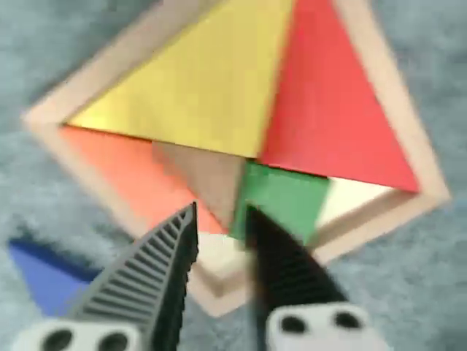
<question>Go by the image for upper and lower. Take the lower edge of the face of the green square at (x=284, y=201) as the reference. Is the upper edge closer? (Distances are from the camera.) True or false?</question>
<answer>True</answer>
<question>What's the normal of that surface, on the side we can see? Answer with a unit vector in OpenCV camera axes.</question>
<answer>(0.02, 0.46, -0.89)</answer>
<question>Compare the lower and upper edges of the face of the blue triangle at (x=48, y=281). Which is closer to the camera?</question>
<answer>Upper</answer>
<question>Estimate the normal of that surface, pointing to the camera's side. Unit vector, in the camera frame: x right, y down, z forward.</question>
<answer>(0.03, 0.42, -0.91)</answer>
